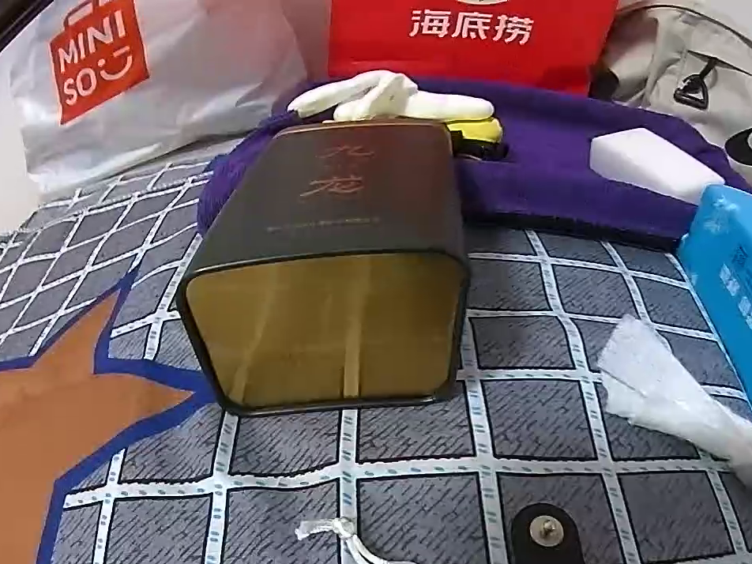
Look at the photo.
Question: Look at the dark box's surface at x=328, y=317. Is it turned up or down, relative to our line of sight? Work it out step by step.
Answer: Normal (right, down, forward): x=-0.03, y=0.60, z=-0.80
Result: Down.

